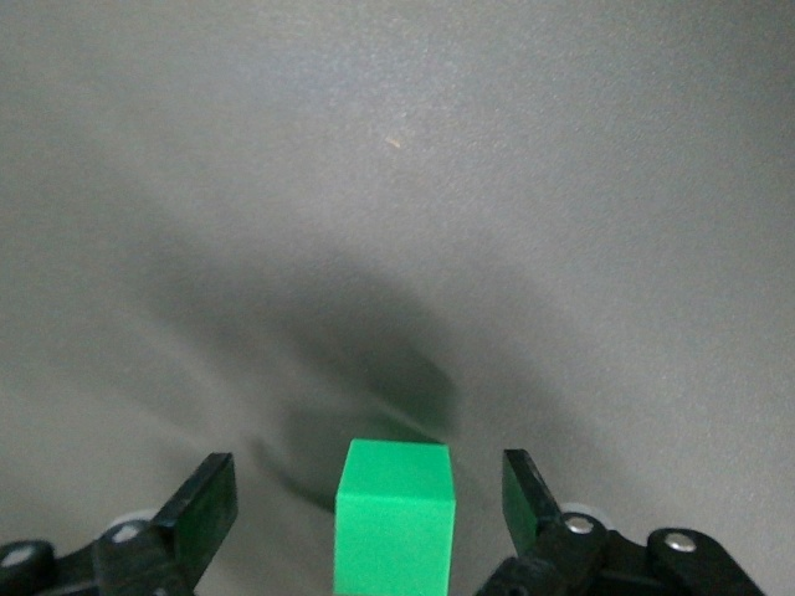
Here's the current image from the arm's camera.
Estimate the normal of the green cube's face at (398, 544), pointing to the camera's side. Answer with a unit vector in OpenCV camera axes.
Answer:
x=-0.04, y=0.13, z=-0.99
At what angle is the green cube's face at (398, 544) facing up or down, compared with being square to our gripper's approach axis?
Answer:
Down by 3 deg
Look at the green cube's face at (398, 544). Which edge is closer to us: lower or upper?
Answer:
Upper
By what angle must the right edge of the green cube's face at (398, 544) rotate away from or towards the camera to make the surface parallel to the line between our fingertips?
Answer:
Turn it away from the camera by 2 deg
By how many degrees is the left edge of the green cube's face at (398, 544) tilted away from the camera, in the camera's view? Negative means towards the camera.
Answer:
2
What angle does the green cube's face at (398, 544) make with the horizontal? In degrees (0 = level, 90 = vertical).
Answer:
2 deg
